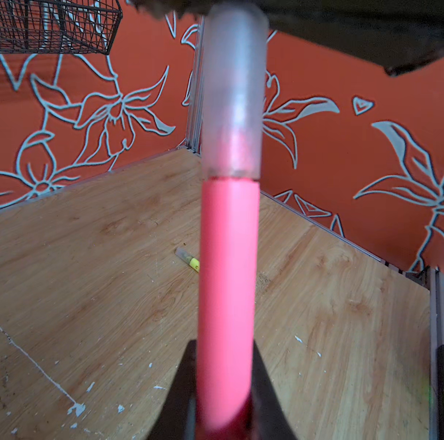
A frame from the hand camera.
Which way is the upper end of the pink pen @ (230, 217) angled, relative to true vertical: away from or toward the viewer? Away from the viewer
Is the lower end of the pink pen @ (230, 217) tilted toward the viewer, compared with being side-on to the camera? No
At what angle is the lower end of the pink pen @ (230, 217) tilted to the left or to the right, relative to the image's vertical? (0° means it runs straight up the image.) 2° to the left
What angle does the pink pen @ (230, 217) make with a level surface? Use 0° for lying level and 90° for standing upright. 57°
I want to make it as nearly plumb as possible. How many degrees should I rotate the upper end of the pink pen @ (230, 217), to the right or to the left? Turn it 17° to the right
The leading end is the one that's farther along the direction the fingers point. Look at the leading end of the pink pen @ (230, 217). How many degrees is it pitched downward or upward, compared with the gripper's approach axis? 70° upward
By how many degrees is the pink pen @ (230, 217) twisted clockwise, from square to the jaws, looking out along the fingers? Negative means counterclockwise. 2
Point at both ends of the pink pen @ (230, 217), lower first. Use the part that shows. (224, 439) and (237, 2)
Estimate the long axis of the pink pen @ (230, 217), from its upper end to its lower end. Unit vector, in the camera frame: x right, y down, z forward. [-0.03, 0.99, 0.14]
